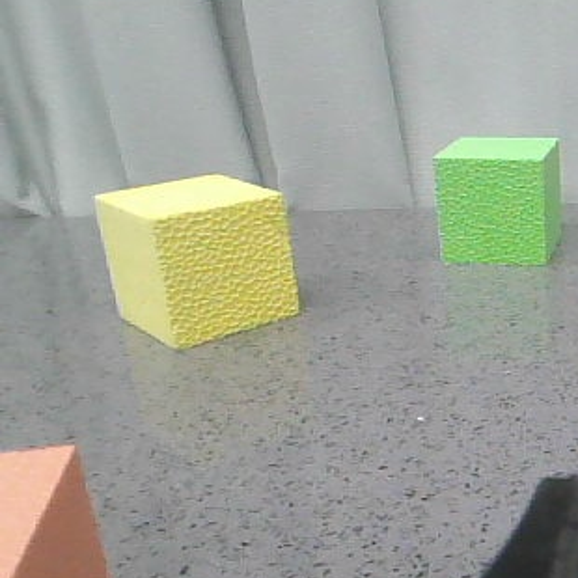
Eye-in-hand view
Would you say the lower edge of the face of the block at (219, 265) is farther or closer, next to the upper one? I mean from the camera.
farther
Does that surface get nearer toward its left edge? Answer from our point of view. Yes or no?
yes
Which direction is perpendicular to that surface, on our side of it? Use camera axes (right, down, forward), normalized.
[0.48, 0.23, -0.85]
